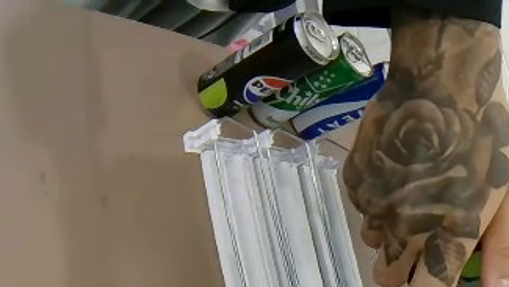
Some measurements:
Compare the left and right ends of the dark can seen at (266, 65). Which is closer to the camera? The right end.
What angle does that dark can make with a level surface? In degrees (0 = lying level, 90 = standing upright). 87 deg.
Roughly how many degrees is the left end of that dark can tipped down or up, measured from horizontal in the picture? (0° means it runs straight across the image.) Down by 33 deg.
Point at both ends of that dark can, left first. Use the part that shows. (204, 108) and (330, 26)
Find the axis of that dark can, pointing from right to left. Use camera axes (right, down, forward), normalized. x=-0.70, y=0.42, z=0.58
